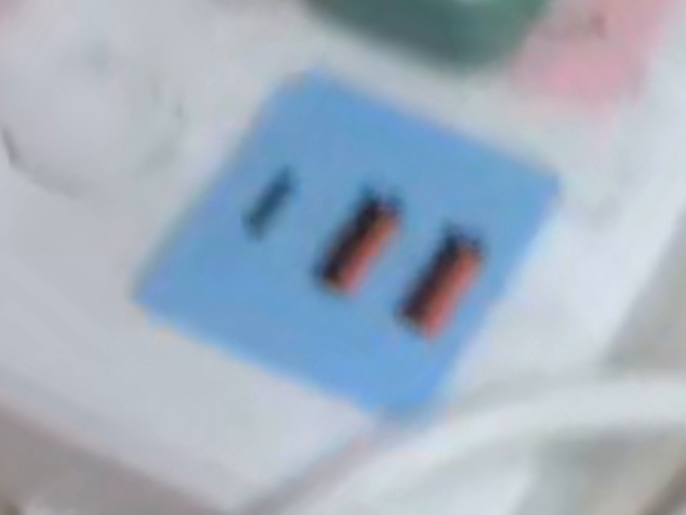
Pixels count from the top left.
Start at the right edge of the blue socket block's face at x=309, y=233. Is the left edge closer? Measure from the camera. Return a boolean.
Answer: False
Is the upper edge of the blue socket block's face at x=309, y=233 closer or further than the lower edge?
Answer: Further.
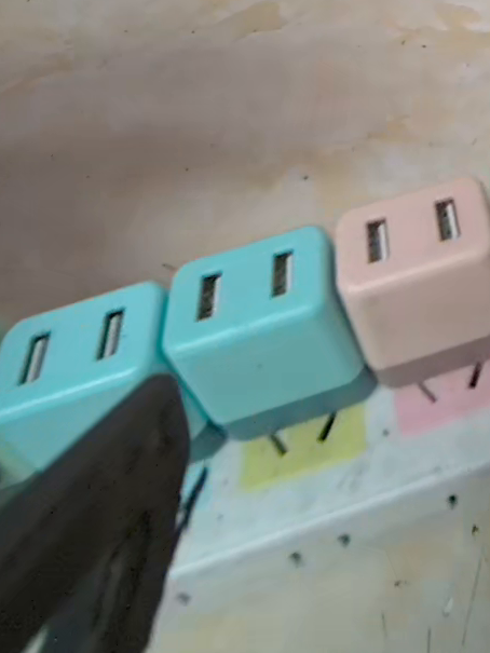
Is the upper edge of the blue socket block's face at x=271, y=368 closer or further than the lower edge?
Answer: Closer.
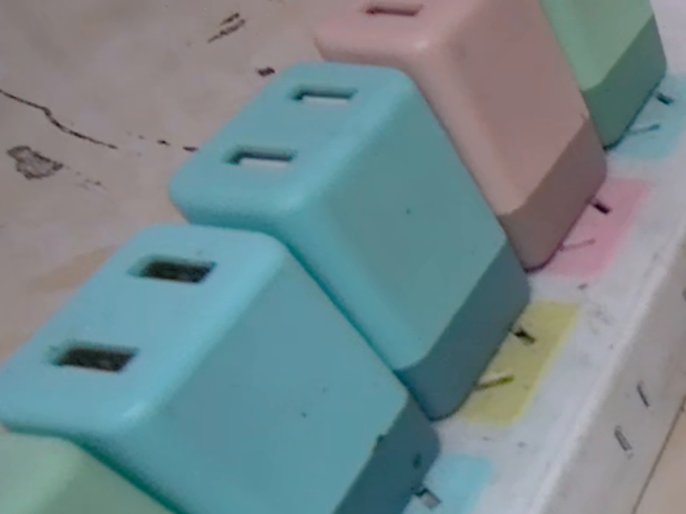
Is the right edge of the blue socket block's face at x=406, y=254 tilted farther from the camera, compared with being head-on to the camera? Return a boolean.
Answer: True
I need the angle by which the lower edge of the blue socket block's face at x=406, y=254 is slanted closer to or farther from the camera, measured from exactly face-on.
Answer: Closer to the camera by 1 degree.
